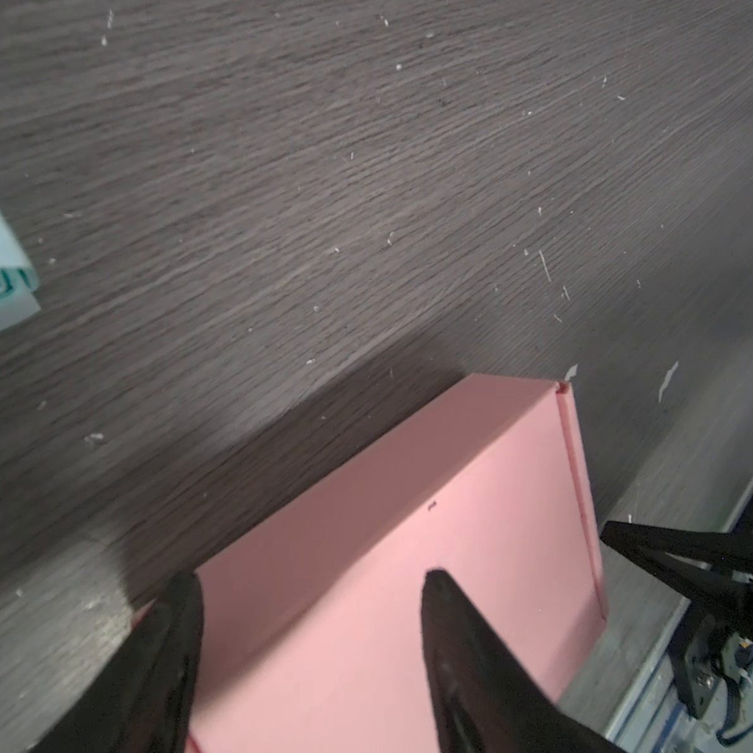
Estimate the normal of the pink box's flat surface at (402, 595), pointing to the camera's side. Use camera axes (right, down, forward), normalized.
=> x=0.64, y=0.09, z=-0.77
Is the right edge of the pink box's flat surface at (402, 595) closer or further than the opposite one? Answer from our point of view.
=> further
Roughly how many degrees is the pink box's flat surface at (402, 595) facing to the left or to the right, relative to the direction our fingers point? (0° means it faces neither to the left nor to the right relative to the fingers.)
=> 32° right
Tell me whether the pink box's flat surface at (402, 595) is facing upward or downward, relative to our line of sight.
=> down
